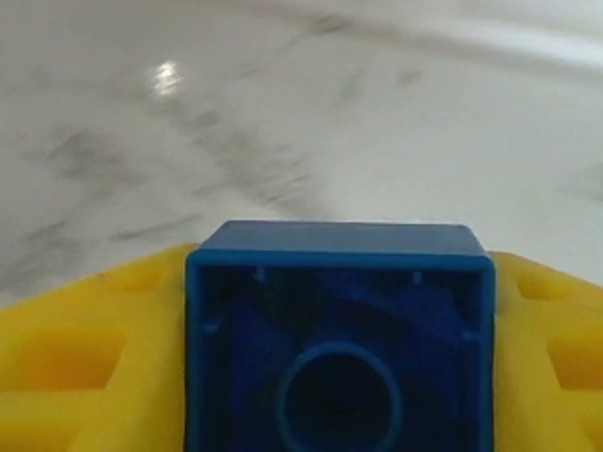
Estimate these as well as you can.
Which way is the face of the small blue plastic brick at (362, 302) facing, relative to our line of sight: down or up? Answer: Down
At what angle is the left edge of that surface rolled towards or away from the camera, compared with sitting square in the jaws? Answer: Away by 6°
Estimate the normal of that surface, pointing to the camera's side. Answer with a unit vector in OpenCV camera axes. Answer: [-0.15, 0.24, -0.96]
